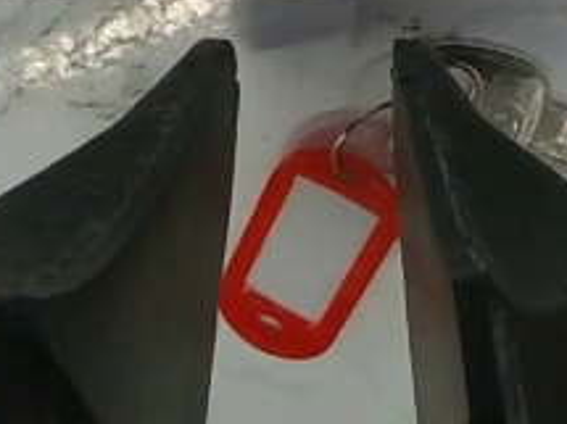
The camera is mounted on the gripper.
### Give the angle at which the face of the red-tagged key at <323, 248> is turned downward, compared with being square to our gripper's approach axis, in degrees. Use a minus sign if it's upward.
-24

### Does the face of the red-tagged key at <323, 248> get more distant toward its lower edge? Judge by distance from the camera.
yes

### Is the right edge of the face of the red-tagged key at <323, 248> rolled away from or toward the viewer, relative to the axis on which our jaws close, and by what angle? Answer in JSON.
{"direction": "toward", "degrees": 9}

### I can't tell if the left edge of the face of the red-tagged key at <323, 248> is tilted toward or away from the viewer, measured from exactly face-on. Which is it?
away

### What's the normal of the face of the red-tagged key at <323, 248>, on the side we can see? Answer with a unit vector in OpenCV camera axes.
(-0.20, 0.65, -0.74)

